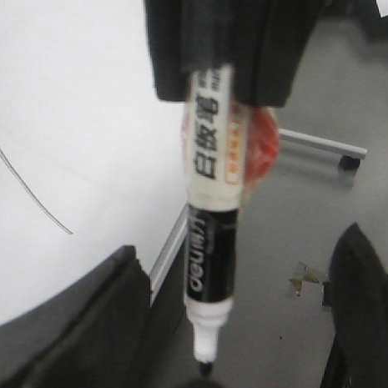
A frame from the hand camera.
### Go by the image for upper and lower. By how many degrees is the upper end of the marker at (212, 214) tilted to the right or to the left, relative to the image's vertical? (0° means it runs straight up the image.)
To the right by 1°.

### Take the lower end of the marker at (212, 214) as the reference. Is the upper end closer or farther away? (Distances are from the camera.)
Closer.

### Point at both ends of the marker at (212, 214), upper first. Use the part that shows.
(216, 64) and (208, 375)

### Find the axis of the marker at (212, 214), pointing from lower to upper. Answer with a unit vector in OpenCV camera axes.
x=0.01, y=-0.94, z=-0.33

